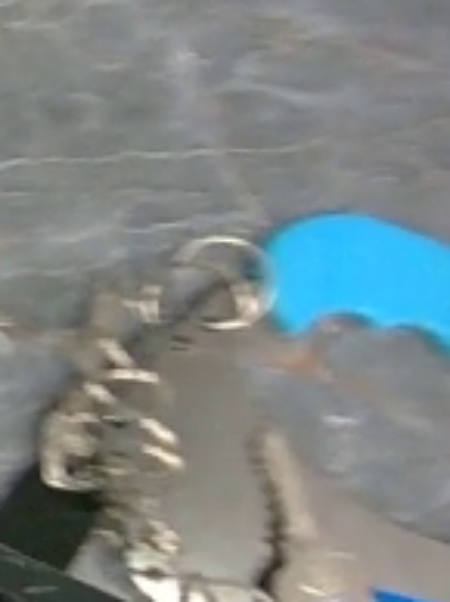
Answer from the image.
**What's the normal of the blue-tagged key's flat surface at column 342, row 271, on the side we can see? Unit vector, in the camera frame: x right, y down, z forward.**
(0.61, -0.08, -0.79)

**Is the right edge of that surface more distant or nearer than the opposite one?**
More distant

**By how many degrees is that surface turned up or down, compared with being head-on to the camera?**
Up by 7°

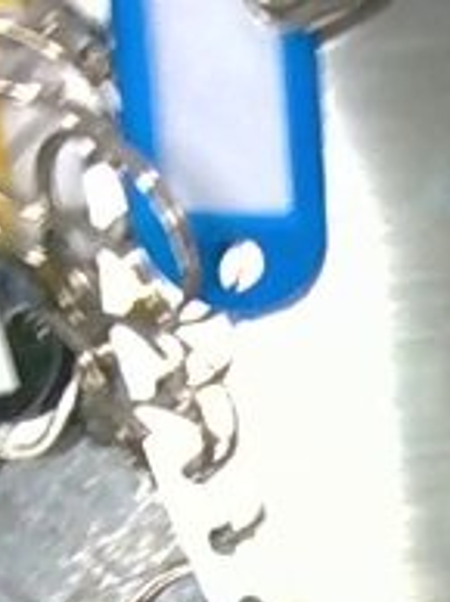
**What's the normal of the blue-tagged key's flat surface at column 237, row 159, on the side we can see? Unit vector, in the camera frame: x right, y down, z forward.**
(-0.36, -0.08, -0.93)

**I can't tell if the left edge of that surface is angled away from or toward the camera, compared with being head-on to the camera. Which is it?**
Away

